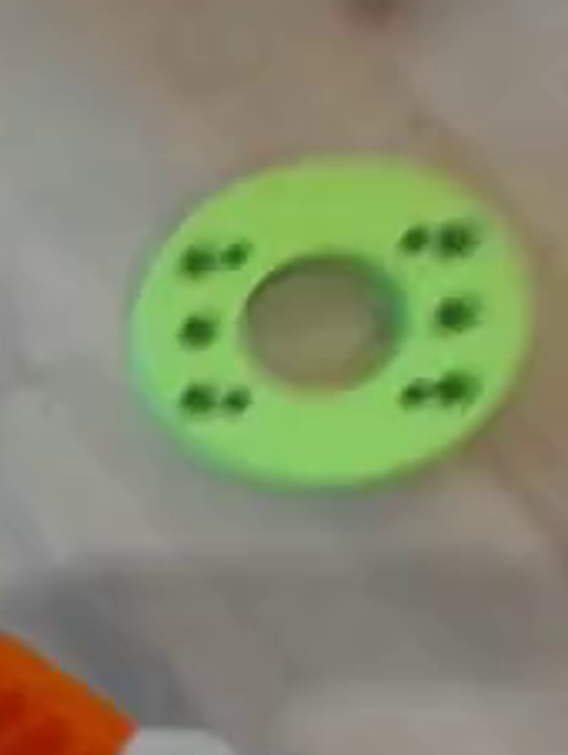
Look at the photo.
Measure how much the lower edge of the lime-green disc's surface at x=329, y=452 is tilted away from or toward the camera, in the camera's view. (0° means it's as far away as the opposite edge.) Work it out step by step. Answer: Normal (right, down, forward): [0.14, -0.08, -0.99]
Result: toward by 2°
